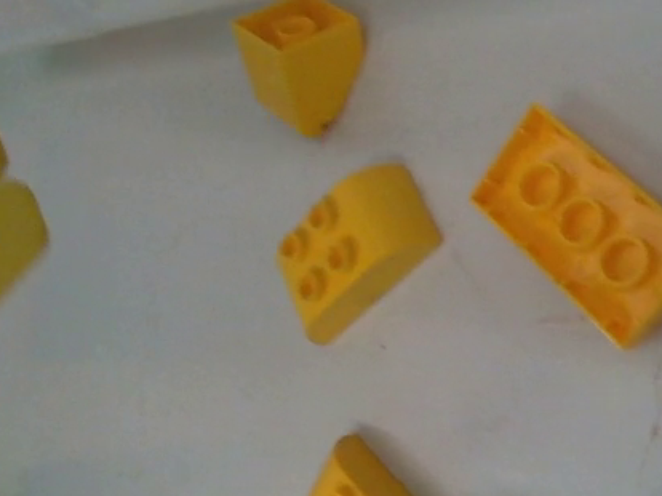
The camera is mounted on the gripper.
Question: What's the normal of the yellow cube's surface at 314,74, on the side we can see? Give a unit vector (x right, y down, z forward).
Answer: x=0.53, y=0.46, z=-0.72

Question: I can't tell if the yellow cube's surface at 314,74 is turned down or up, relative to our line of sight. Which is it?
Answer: down

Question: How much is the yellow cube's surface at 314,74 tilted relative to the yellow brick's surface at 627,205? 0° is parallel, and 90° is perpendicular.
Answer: 88 degrees

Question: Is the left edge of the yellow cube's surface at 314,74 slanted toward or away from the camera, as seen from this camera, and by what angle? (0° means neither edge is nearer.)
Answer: 32 degrees toward the camera

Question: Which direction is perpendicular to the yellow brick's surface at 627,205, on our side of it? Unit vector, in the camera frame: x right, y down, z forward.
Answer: x=-0.71, y=-0.16, z=-0.68

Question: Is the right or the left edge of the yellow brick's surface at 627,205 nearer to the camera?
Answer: the right edge

